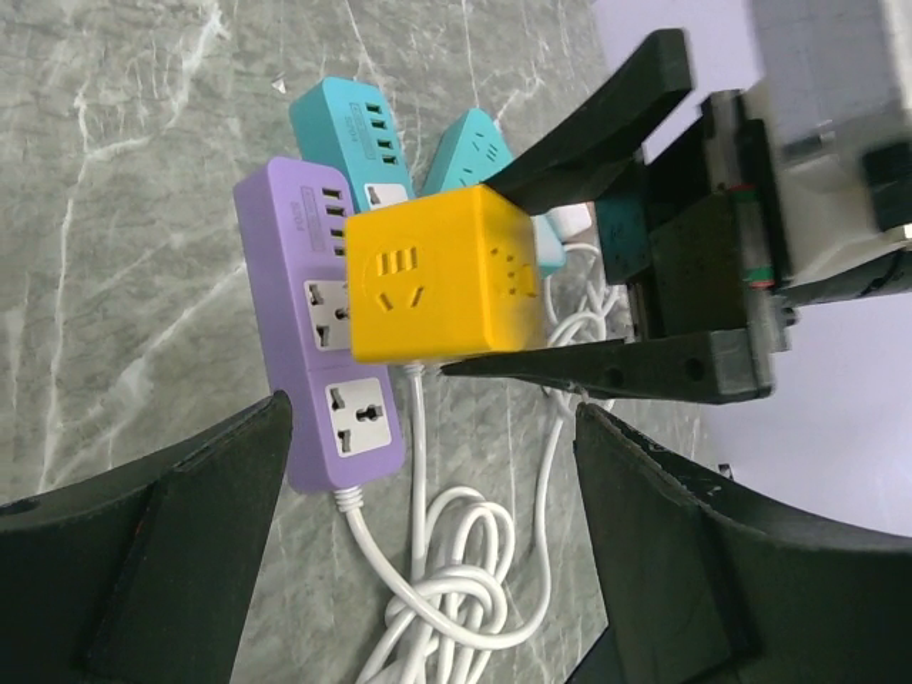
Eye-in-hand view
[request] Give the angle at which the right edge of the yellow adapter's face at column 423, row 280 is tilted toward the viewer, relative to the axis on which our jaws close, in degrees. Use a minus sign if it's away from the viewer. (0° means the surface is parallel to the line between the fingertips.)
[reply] 27
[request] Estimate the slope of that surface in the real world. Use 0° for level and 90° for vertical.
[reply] 78 degrees.
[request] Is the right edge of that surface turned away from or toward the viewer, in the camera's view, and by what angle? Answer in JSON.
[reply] {"direction": "toward", "degrees": 30}
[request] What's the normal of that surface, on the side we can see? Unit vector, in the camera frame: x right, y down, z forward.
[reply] (-0.45, -0.02, -0.89)
